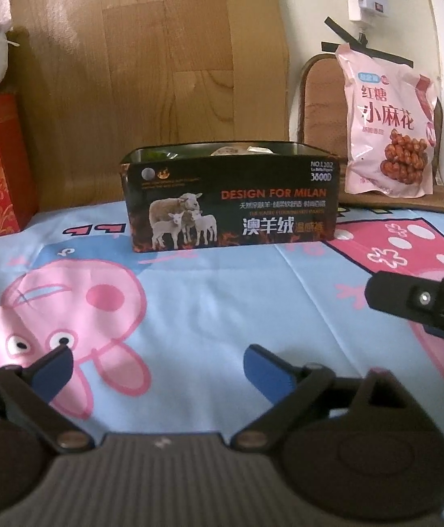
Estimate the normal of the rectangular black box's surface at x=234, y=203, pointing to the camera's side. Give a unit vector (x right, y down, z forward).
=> [0.13, 0.47, -0.87]
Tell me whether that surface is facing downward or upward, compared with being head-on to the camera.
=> Down
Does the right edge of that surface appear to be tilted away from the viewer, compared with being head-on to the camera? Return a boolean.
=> True
